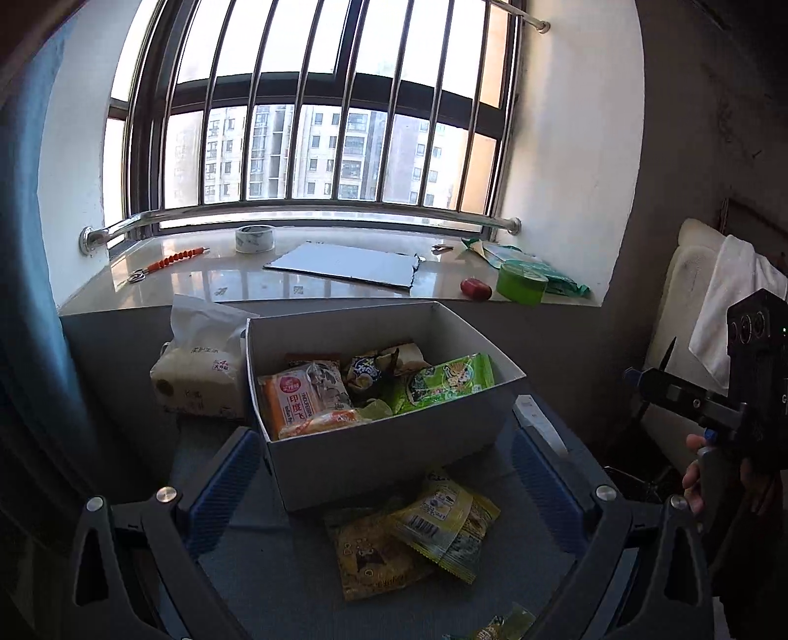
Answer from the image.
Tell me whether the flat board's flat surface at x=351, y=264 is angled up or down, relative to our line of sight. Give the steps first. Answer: Normal (right, down, forward): [0.13, -0.88, -0.46]
Result: Up.
